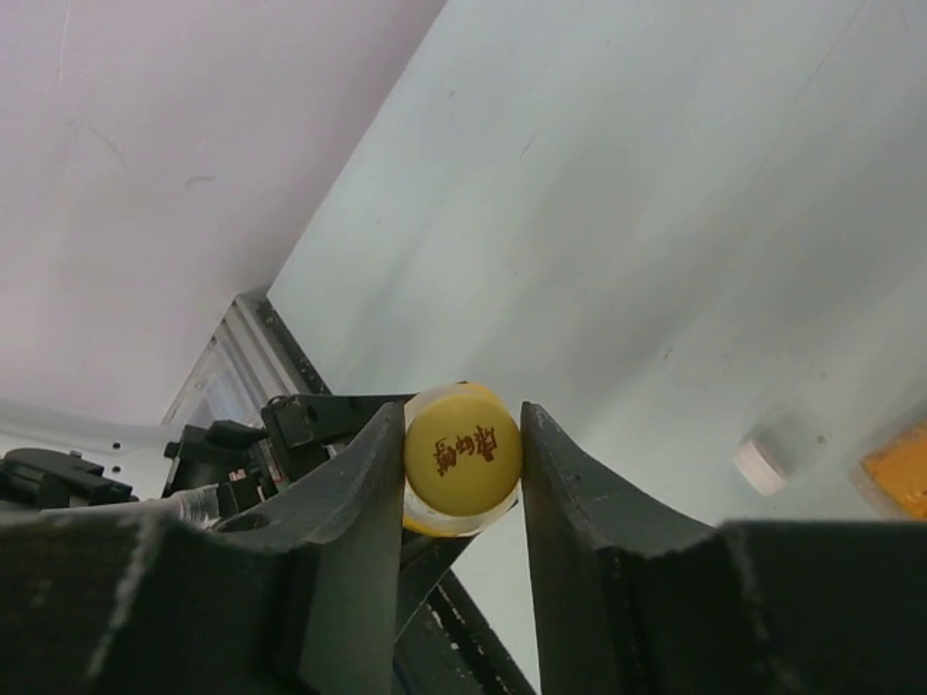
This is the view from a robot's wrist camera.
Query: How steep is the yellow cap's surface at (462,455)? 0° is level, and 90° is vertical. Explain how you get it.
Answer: Normal (right, down, forward): x=0.06, y=-0.26, z=-0.96
Up: x=-0.61, y=-0.24, z=-0.75
Result: 41 degrees.
